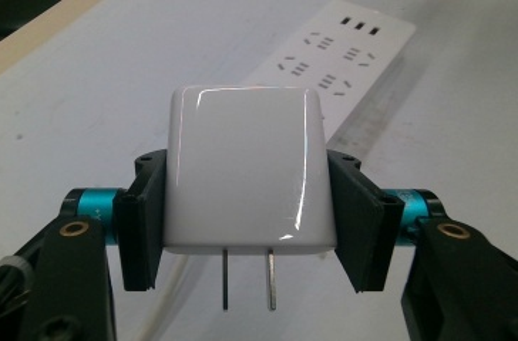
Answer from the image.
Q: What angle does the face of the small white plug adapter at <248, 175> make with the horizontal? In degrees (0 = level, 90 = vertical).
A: 16 degrees
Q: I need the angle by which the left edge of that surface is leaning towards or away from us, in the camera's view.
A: towards by 3 degrees
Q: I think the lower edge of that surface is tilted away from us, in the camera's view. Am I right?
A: no
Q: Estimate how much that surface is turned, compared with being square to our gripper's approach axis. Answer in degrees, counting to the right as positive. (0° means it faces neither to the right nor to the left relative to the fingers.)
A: -4
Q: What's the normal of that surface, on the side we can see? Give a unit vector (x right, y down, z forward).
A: x=0.08, y=-0.29, z=-0.95
